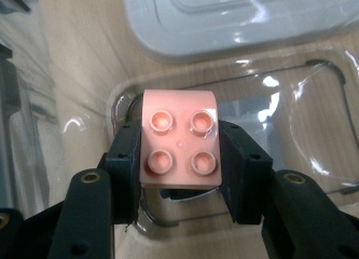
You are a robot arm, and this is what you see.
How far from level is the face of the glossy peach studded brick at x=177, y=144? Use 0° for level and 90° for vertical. 9°
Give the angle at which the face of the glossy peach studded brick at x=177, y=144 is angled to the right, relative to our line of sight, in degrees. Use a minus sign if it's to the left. 4
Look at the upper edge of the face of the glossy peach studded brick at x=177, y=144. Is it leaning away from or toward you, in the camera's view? away
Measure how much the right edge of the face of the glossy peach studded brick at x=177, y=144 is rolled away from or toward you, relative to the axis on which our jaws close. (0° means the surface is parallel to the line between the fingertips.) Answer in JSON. {"direction": "toward", "degrees": 2}
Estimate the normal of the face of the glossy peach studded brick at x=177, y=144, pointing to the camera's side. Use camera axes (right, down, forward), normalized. (0.07, -0.25, -0.96)
